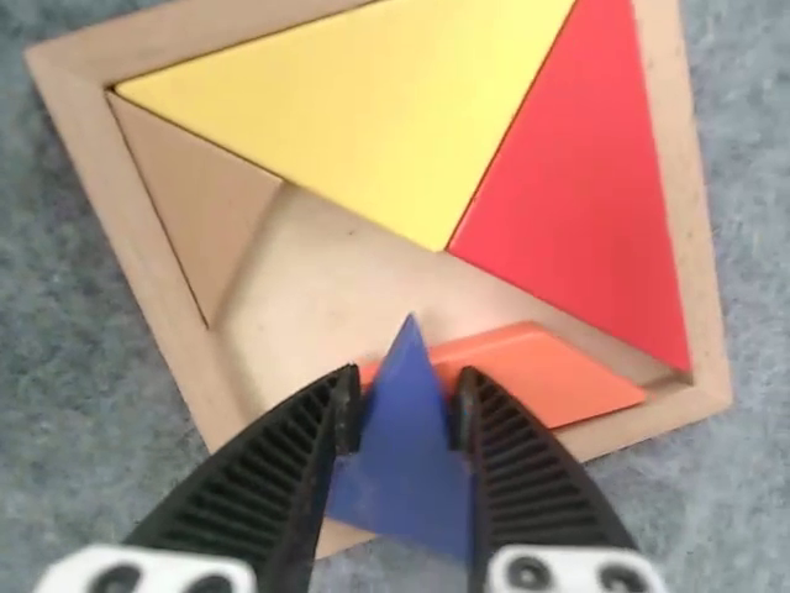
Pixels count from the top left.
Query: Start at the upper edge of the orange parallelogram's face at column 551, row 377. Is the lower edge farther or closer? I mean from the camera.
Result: farther
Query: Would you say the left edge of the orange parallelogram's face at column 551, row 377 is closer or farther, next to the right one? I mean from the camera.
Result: closer
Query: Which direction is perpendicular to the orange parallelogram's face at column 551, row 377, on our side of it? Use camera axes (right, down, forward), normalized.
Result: [0.13, 0.23, -0.96]
